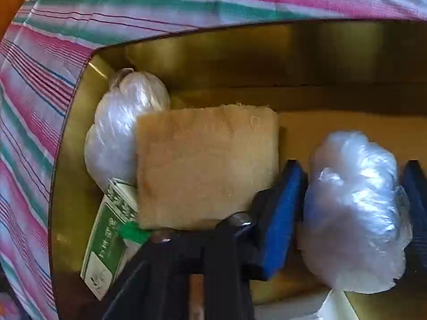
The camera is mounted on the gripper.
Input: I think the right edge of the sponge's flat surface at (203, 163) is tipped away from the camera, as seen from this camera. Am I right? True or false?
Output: False.
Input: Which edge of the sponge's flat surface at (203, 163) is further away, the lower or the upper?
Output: Upper.
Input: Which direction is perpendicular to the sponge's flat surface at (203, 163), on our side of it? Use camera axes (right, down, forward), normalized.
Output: (-0.32, -0.26, -0.91)
